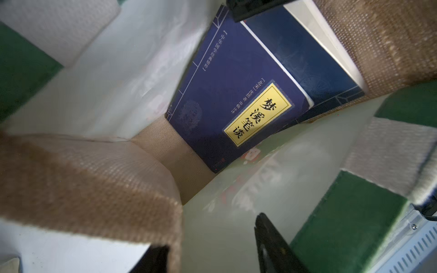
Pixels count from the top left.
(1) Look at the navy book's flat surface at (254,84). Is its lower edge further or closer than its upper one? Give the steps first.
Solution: Normal (right, down, forward): [-0.43, 0.44, -0.78]
Result: Further
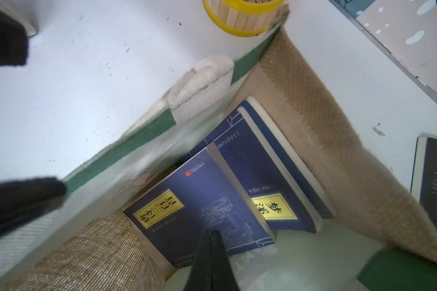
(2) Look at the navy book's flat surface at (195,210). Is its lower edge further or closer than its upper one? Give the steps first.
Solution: Normal (right, down, forward): [-0.26, 0.37, -0.89]
Result: Further
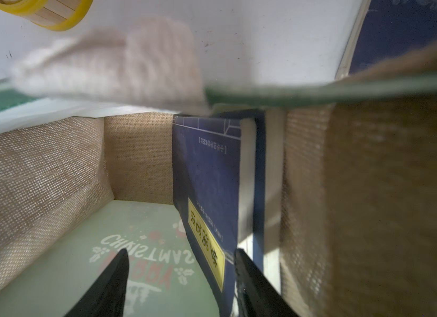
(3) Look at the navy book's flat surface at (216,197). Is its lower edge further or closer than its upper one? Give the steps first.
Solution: Normal (right, down, forward): [-0.90, 0.09, -0.43]
Result: Further
